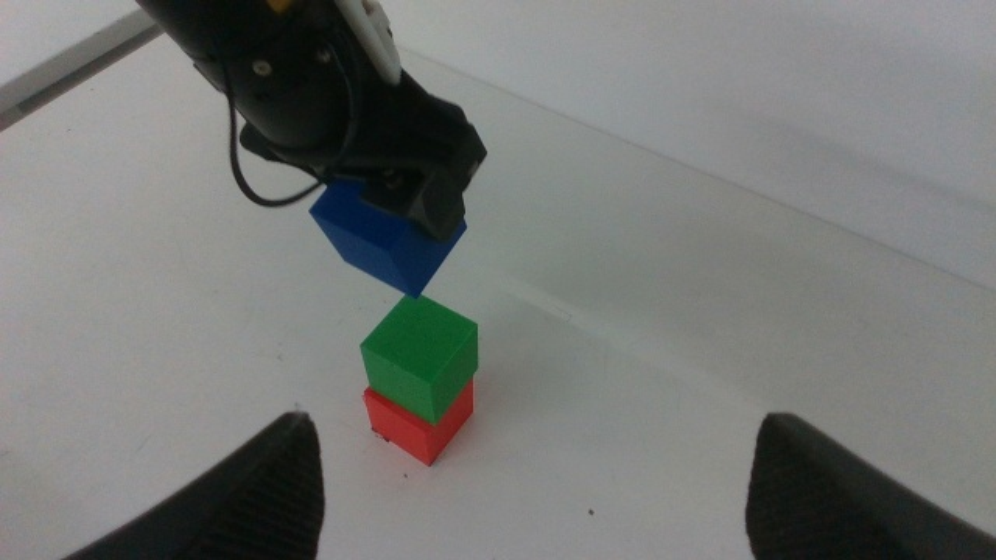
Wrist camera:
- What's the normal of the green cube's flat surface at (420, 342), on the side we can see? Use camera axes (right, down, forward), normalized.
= (0.05, -0.61, -0.79)
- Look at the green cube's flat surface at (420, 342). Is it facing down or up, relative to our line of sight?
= up
